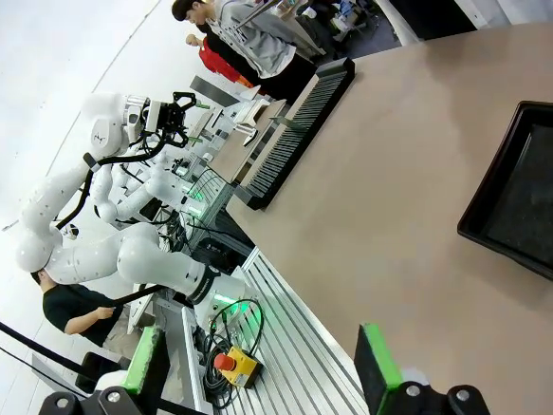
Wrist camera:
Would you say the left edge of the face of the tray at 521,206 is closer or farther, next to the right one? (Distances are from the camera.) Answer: Farther.
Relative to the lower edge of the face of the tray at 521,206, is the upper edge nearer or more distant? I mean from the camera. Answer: More distant.
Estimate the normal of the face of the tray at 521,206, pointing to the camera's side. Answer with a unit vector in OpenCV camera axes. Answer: (-0.77, -0.51, -0.38)
